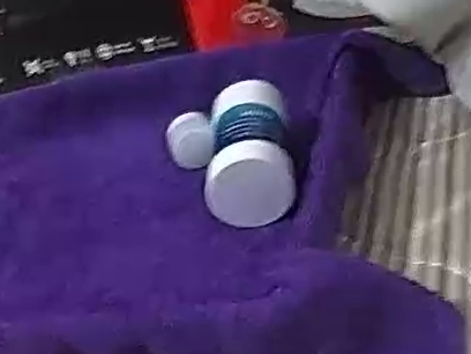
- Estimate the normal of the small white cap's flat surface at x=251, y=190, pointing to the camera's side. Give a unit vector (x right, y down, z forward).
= [-0.03, 0.49, -0.87]
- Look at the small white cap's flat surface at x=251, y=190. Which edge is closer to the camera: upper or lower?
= upper
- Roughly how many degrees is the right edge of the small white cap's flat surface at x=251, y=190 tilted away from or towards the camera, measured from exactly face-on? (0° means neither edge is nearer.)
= 1 degree towards
